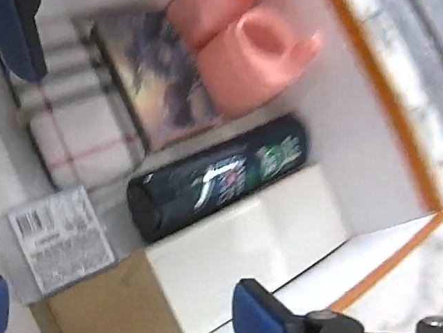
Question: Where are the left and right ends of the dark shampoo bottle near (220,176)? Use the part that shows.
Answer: (131,220) and (307,132)

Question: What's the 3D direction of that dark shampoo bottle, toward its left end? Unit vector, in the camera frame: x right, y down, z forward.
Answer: (-0.74, 0.36, -0.56)

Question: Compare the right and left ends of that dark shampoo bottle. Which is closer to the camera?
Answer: left

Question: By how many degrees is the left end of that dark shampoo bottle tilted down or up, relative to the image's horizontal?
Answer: down by 26 degrees

